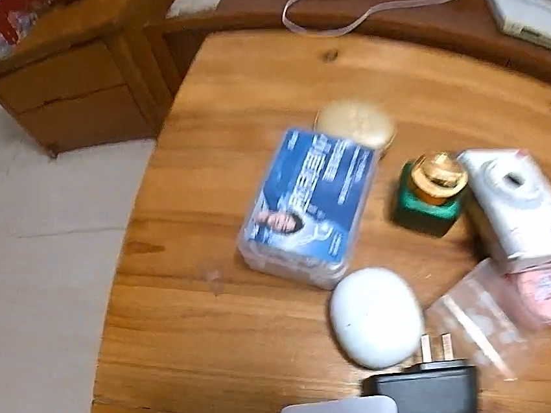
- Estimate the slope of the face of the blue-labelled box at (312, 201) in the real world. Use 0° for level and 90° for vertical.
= 1°
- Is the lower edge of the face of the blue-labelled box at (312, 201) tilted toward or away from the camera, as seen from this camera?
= Toward
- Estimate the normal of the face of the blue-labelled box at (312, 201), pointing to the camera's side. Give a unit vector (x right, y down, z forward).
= [-0.07, -0.49, -0.87]
